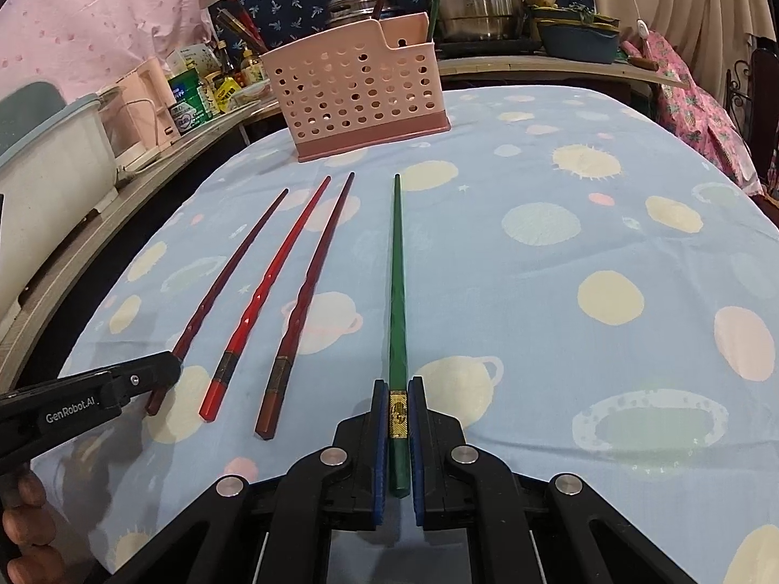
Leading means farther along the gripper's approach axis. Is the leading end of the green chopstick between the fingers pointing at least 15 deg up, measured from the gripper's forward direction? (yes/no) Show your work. Ends: upper (396, 174); lower (399, 497)
Axis, lower to upper (right, down, forward): x=0.01, y=-0.64, z=0.77
Fingers: x=0.03, y=-0.21, z=0.98
Result: yes
